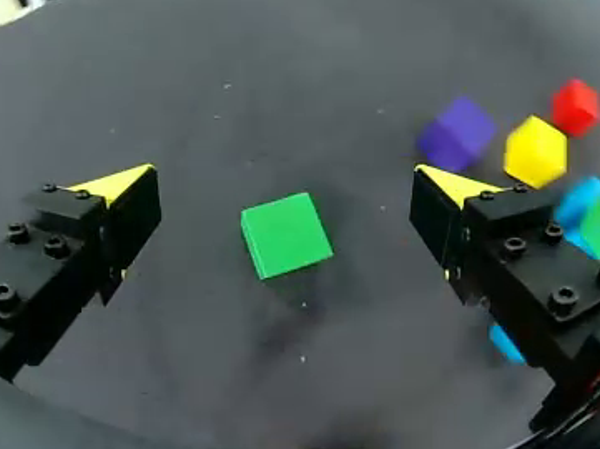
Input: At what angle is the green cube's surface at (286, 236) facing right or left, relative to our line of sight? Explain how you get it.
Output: Normal (right, down, forward): [0.16, -0.20, -0.97]
Result: right by 7 degrees
